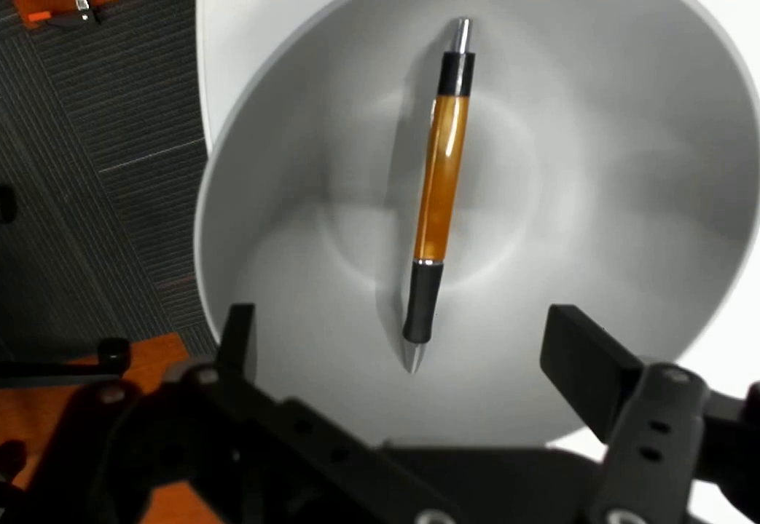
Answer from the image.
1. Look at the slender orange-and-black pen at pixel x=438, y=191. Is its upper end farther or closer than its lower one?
closer
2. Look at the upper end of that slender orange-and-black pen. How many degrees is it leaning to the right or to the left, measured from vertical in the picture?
8° right
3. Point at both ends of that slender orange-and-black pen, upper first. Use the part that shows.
x=464, y=19 and x=415, y=347
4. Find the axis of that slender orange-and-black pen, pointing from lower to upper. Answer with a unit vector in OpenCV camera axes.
[0.10, -0.92, -0.38]
